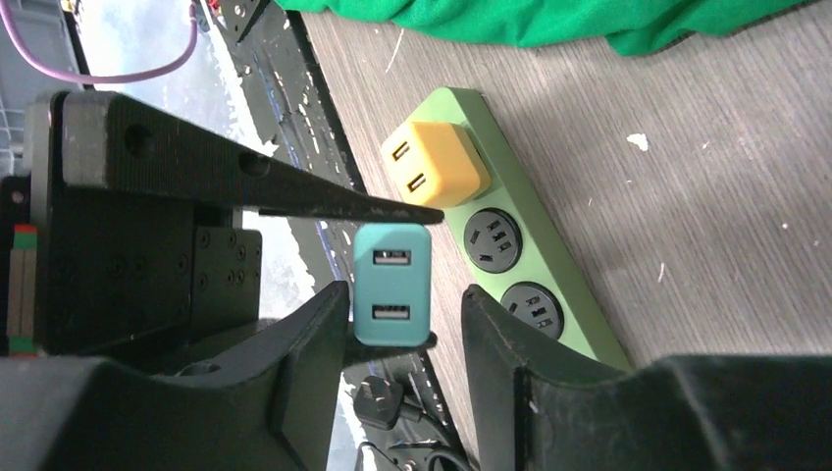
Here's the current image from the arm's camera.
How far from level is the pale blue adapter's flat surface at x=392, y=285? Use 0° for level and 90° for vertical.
41 deg

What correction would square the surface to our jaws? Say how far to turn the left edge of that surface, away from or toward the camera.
turn it toward the camera by 3 deg

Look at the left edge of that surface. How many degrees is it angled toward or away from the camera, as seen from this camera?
away by 5 deg

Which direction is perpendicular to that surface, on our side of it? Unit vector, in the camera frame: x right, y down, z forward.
[-0.03, 0.01, -1.00]

